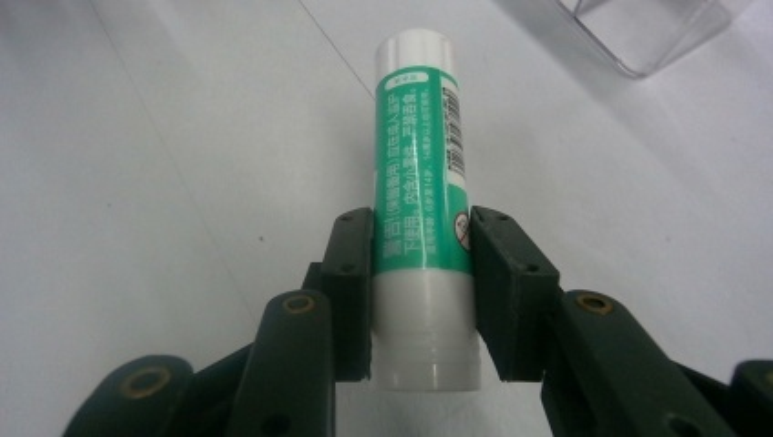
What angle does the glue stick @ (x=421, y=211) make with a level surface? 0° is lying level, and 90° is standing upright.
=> 3°
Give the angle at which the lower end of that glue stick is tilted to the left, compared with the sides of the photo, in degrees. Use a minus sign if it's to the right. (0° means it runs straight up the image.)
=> -1
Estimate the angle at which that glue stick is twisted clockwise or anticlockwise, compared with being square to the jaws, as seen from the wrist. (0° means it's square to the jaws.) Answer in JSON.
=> {"direction": "none", "degrees": 0}
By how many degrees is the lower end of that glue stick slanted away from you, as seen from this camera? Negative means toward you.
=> -17
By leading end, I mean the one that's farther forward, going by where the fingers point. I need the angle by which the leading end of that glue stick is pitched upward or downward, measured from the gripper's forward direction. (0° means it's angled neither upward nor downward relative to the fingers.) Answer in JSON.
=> {"direction": "up", "degrees": 59}
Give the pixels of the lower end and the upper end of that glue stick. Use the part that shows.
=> (x=425, y=390) and (x=417, y=29)
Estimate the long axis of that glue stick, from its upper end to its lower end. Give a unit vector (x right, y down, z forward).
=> (0.00, 0.97, -0.23)
